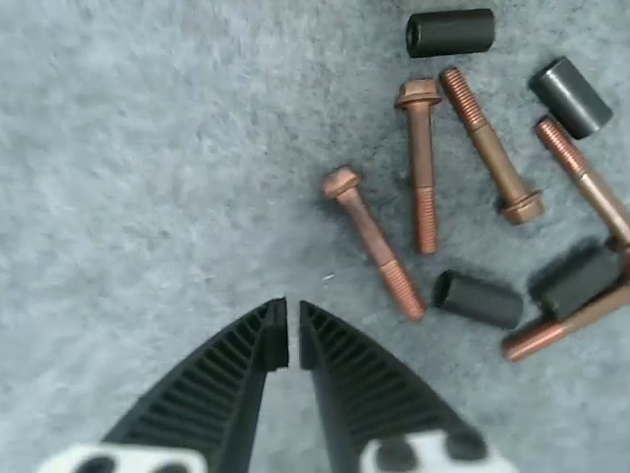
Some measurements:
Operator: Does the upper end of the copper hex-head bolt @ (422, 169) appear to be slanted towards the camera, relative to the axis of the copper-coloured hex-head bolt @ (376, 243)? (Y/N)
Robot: N
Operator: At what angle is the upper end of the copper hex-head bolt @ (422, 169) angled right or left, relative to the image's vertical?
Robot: 4 degrees left
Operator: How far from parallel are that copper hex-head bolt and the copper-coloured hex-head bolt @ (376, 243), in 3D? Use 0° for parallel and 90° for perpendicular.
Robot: 25 degrees
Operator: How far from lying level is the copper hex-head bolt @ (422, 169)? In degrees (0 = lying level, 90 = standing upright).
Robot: 5 degrees
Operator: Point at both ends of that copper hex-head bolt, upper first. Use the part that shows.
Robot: (416, 80) and (428, 253)
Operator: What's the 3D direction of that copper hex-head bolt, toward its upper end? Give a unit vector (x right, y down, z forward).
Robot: (-0.09, -0.99, -0.08)
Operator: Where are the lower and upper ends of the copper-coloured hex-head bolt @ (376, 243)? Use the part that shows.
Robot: (419, 318) and (334, 171)
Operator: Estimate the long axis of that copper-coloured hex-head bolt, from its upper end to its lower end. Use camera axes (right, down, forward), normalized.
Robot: (0.51, 0.85, 0.13)
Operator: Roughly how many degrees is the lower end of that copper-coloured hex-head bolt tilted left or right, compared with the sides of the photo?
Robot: 30 degrees right
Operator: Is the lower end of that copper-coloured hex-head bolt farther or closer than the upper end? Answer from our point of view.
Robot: farther
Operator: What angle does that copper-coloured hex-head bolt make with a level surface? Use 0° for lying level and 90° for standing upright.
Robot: 6 degrees
